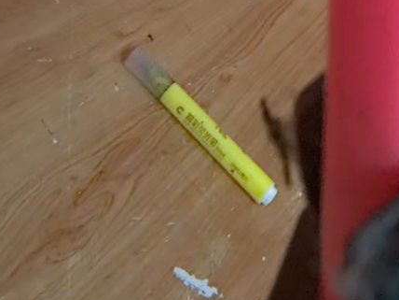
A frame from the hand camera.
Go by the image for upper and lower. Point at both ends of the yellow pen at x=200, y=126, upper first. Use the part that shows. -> x=131, y=52 and x=271, y=201
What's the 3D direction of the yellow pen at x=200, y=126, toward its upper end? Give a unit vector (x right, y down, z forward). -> [-0.71, -0.69, 0.14]
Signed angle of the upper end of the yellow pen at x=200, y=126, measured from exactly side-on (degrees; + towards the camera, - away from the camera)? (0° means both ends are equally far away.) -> -9
